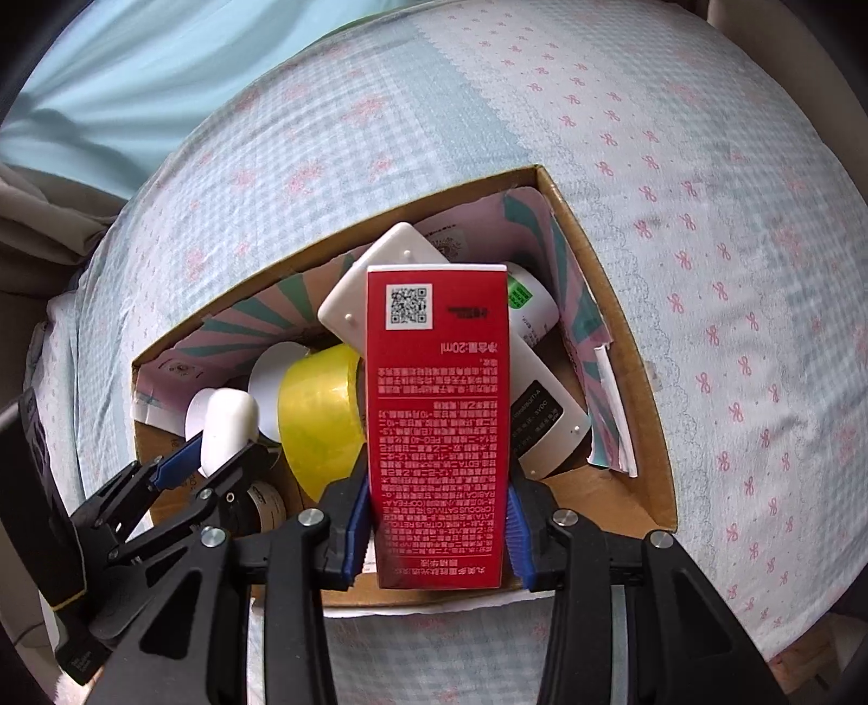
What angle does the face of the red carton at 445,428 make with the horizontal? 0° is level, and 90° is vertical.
15 degrees
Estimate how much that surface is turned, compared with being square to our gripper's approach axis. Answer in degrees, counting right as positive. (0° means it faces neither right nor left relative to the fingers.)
-1
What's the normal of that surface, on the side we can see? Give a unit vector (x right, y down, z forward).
(-0.01, -0.03, -1.00)
